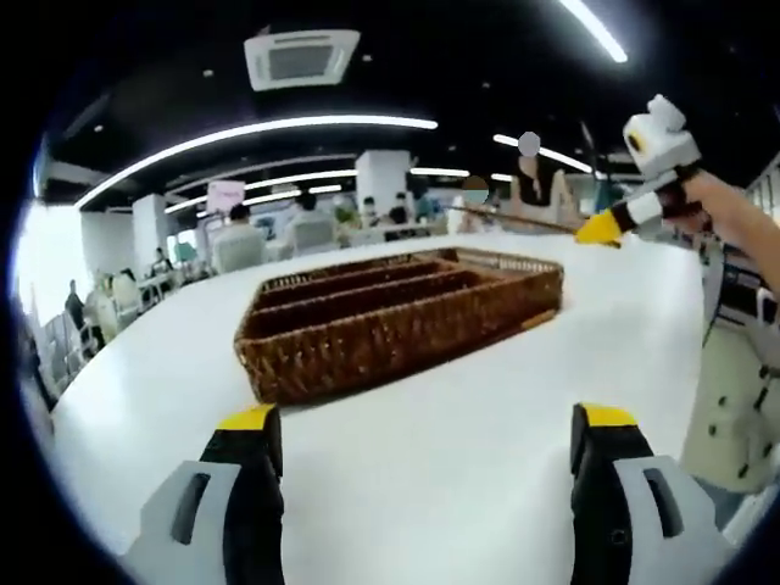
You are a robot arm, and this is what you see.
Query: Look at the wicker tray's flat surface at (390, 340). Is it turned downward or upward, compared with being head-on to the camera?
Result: Down
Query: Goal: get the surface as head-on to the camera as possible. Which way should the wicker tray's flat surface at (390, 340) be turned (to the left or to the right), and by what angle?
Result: Turn it left by 24°
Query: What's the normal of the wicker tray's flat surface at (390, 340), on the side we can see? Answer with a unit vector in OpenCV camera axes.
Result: (0.37, 0.19, -0.91)
